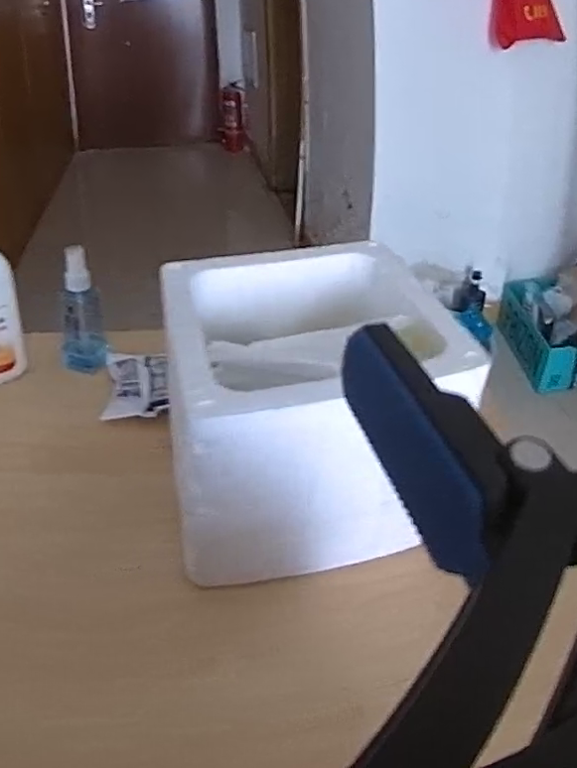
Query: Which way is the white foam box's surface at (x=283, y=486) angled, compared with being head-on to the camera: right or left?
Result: right
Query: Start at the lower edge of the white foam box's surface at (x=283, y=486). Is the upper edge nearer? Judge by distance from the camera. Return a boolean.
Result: true
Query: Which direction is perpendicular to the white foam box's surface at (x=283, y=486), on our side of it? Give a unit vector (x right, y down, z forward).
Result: [0.24, 0.60, -0.77]
